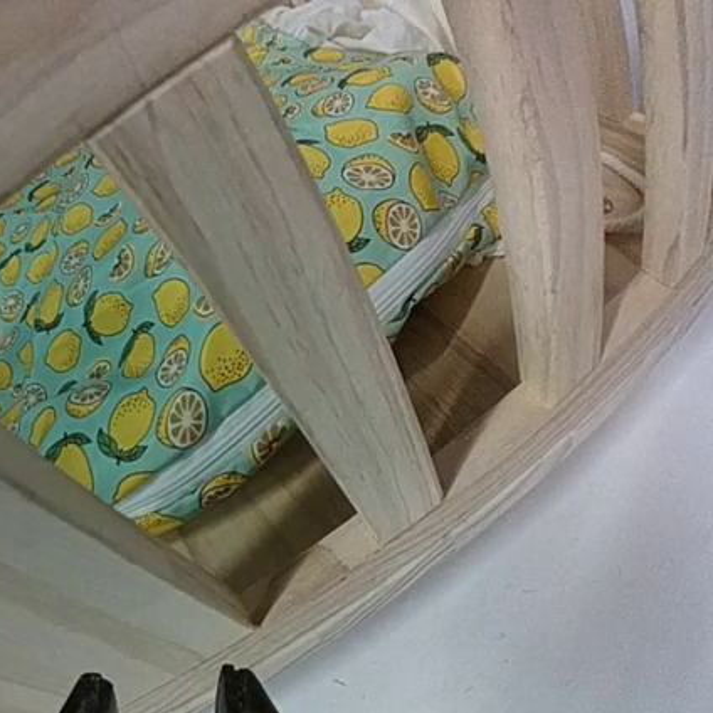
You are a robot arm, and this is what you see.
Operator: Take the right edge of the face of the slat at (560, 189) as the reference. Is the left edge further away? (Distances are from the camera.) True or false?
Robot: False
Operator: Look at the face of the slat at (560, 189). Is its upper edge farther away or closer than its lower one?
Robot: Closer
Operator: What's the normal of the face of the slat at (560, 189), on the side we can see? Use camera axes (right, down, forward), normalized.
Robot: [0.56, 0.55, -0.62]
